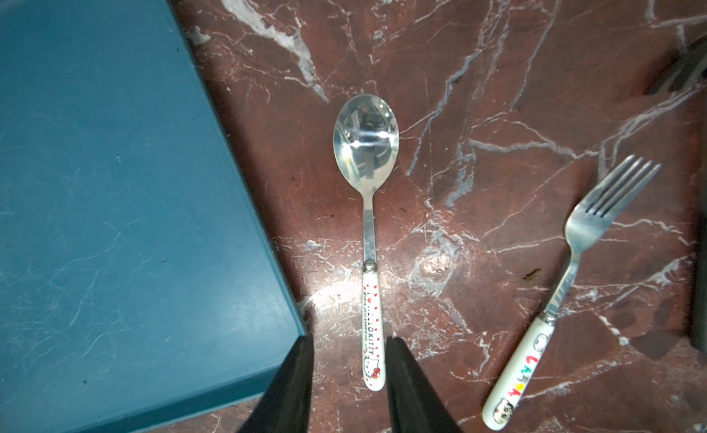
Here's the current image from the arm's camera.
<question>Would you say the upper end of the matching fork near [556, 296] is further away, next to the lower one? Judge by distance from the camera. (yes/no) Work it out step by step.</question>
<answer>Ends: upper [623, 153]; lower [492, 430]
Axis, lower to upper (right, down, forward): [0.33, -0.93, -0.17]
Result: no</answer>
